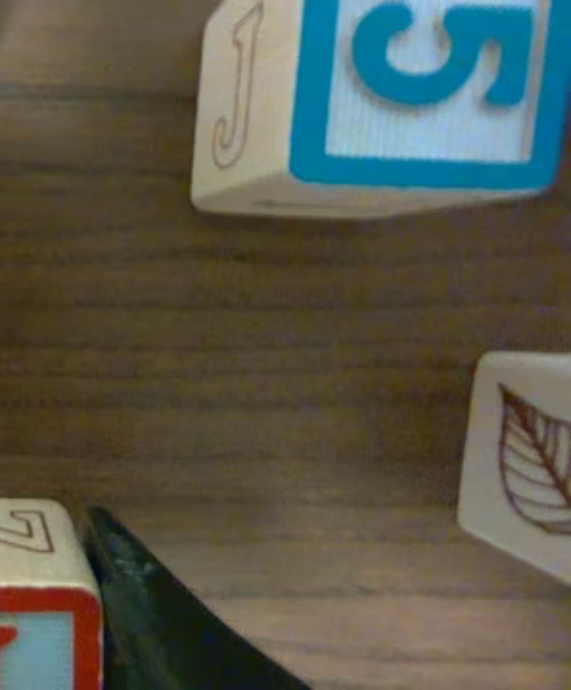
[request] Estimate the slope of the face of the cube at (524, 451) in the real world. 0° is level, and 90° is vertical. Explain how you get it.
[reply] Normal (right, down, forward): x=-0.89, y=-0.05, z=-0.44
Up: x=0.46, y=0.10, z=-0.88
Result: 89°
